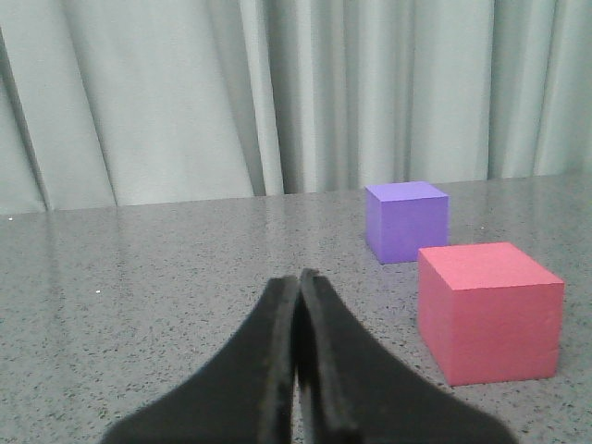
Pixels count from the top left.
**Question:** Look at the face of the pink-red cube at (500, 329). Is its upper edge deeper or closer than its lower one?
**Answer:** Closer.

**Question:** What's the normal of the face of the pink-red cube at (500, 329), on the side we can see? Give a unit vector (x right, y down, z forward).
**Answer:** x=0.02, y=0.32, z=-0.95

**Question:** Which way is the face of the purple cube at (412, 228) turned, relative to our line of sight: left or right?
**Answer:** Right.

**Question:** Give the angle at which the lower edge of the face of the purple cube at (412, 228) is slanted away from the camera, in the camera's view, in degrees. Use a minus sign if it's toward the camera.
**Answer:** 21

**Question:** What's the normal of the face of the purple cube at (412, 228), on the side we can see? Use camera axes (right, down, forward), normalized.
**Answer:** x=0.08, y=0.32, z=-0.94

